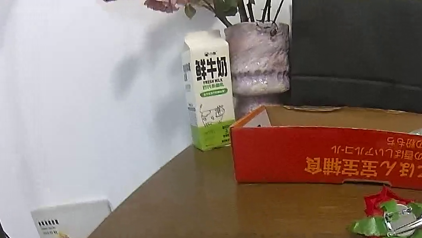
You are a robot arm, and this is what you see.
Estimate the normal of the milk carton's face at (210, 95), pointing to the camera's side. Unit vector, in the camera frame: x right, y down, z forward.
x=0.30, y=0.08, z=-0.95
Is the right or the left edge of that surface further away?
Right.
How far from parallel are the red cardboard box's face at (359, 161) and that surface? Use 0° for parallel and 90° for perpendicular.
37 degrees.
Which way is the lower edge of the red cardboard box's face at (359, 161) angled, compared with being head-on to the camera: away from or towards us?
Away.
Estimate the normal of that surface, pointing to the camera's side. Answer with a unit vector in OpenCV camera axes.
x=-0.32, y=0.21, z=-0.92
